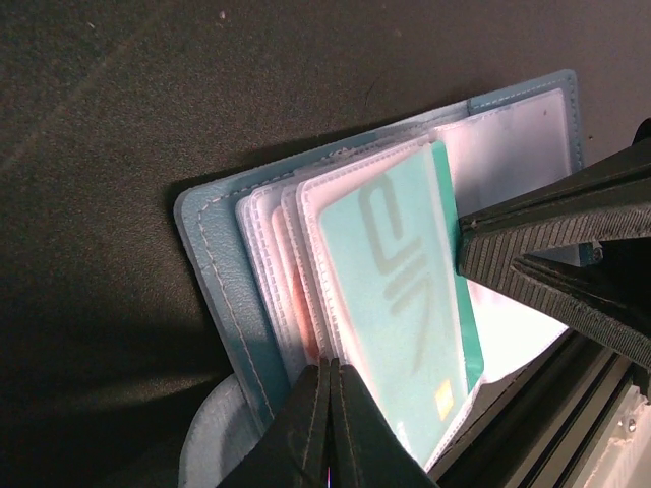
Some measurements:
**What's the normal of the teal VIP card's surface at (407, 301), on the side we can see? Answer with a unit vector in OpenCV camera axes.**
(0.67, 0.05, -0.74)

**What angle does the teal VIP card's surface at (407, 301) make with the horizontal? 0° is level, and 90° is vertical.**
4°

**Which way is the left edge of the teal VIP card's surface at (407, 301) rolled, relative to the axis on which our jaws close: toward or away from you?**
Toward

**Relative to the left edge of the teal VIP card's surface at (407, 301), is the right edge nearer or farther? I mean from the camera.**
Farther

